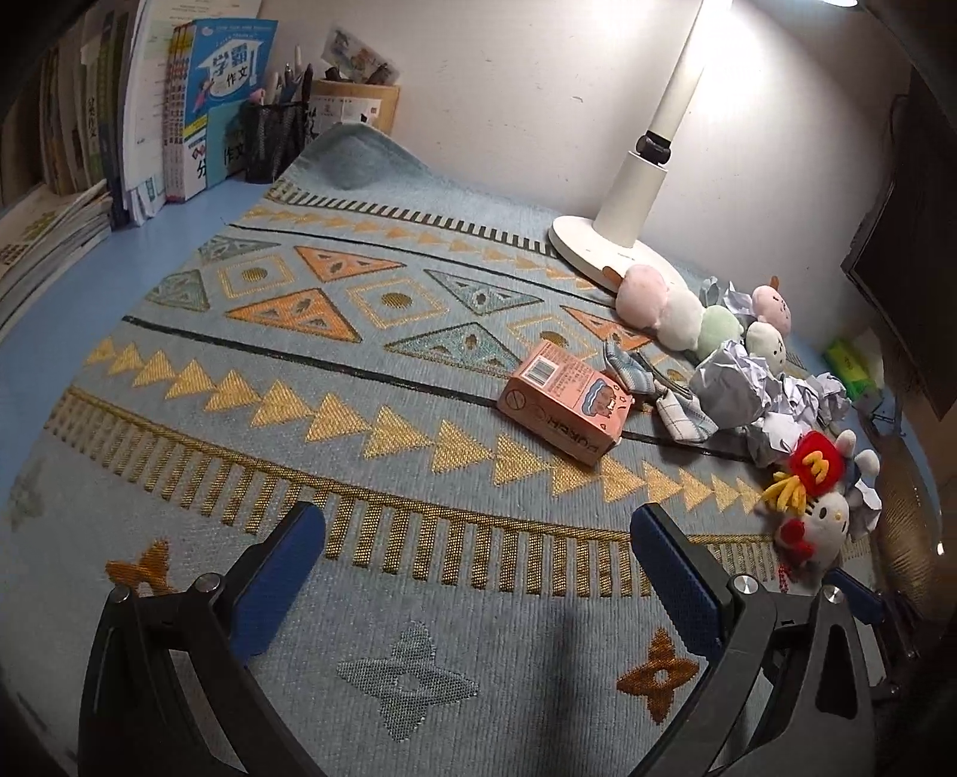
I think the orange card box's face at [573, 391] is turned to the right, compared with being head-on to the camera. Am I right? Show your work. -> Normal (right, down, forward): (0.25, -0.67, -0.70)
Result: Yes.
